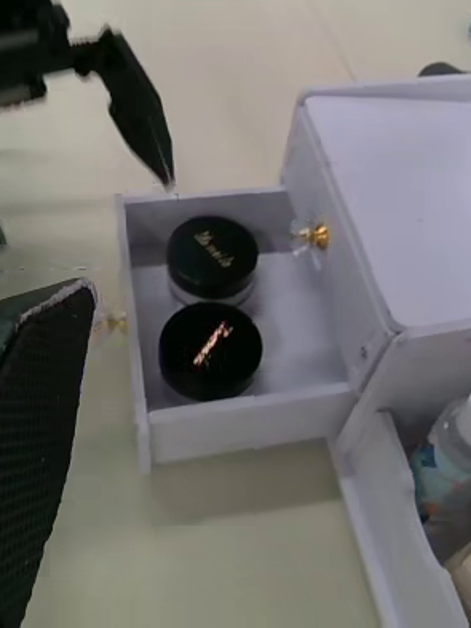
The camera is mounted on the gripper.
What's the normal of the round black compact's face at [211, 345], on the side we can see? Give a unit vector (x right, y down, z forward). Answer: (0.08, -0.53, -0.84)
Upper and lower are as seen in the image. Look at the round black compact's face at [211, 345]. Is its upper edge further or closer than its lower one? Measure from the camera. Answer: further
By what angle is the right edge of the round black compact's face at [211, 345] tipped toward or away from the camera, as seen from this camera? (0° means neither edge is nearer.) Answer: away from the camera by 3°
